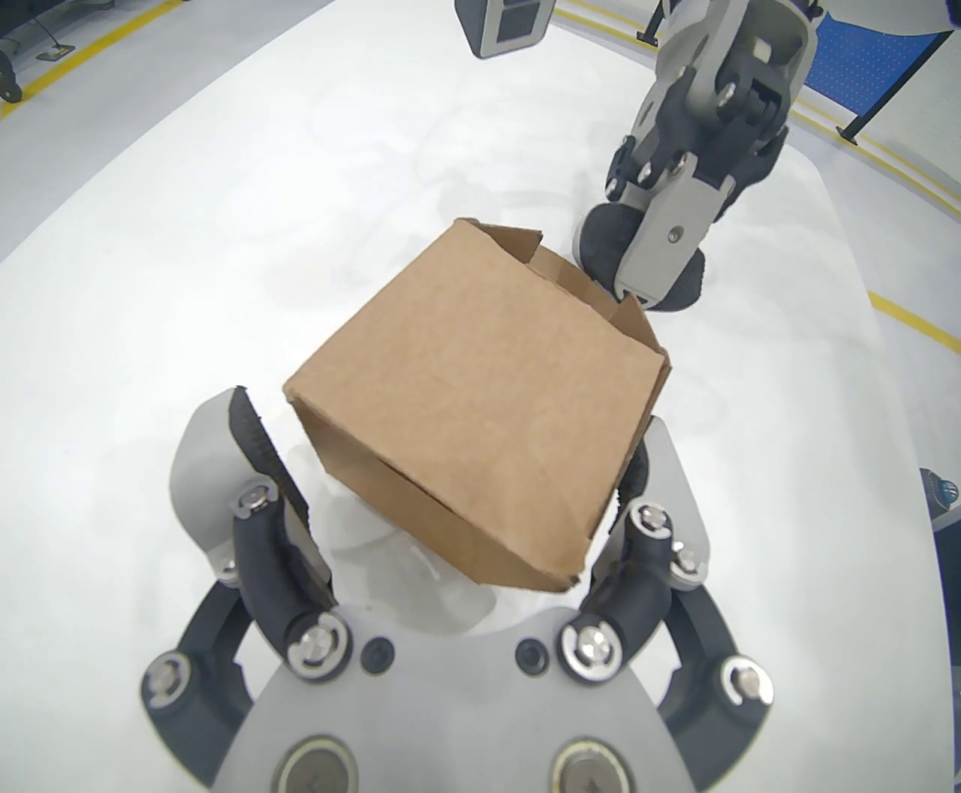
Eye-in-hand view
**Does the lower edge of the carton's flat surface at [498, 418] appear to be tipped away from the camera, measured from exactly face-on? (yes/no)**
no

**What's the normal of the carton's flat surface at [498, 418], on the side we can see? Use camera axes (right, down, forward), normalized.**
(0.16, -0.40, -0.90)

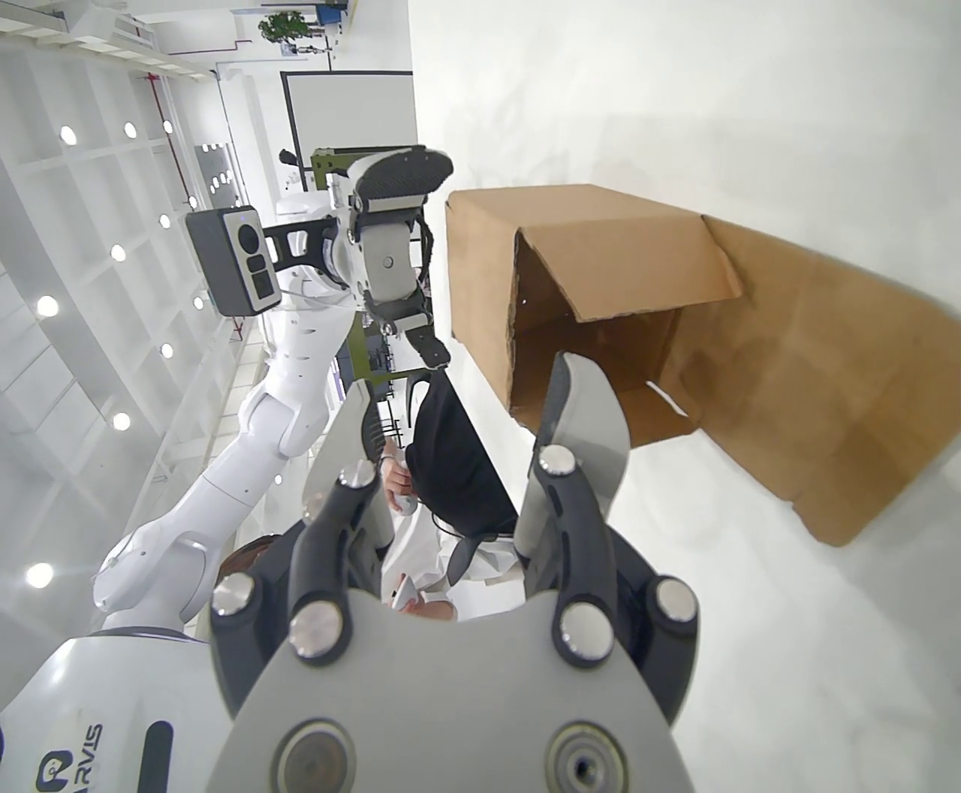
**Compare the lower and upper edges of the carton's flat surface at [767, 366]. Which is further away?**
lower

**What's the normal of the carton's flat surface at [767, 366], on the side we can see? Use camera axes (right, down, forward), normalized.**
(-0.94, 0.23, -0.26)

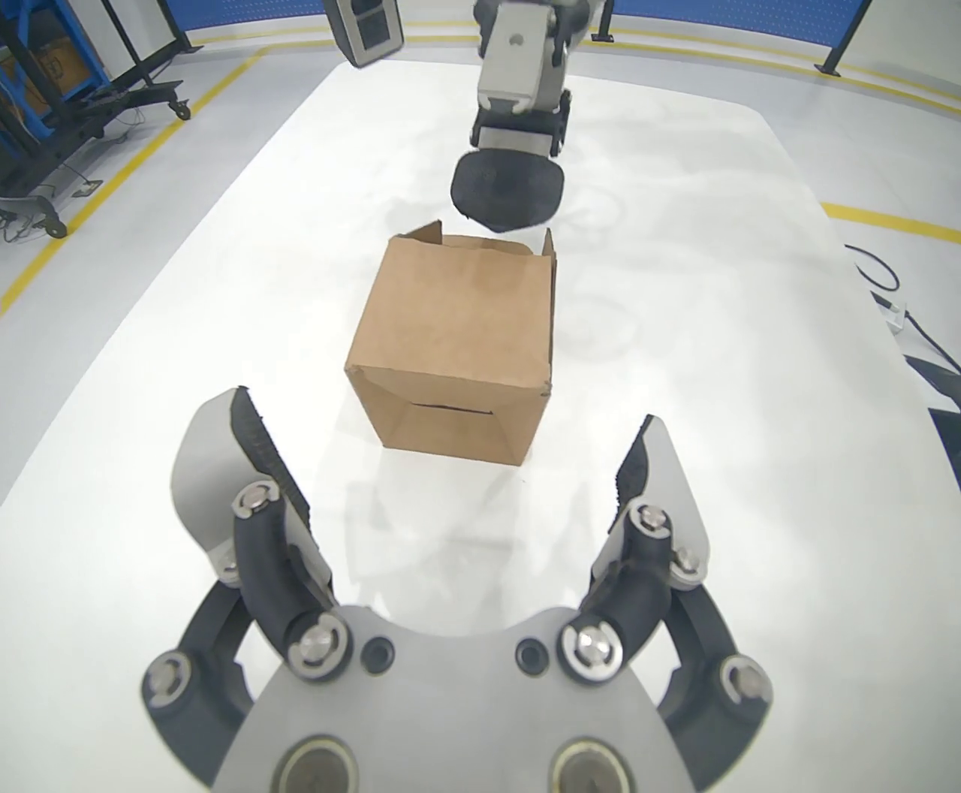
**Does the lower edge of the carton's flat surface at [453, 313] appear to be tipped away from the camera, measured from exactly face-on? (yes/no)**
no

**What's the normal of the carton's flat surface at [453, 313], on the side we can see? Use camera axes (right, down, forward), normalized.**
(0.05, -0.49, -0.87)

